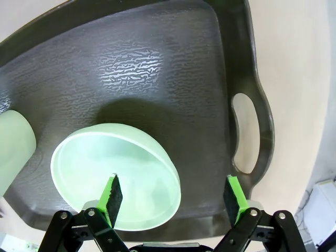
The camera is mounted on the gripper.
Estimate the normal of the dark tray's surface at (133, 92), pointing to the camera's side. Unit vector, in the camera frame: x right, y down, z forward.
x=-0.04, y=0.46, z=-0.89
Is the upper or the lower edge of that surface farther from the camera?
Lower.
